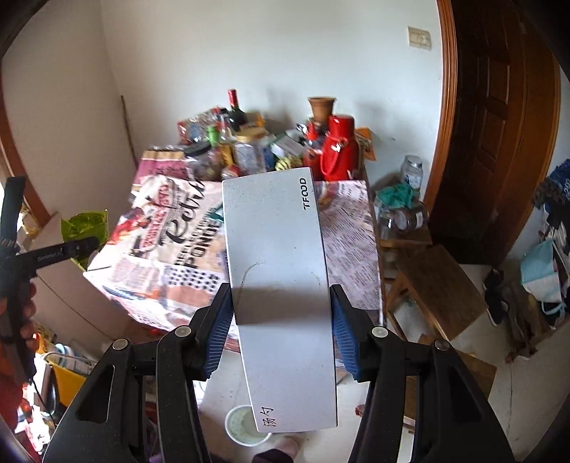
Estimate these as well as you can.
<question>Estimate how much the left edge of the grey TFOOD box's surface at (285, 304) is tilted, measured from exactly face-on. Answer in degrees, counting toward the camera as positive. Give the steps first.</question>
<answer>Normal (right, down, forward): (-0.07, -0.09, -0.99)
Result: -4</answer>
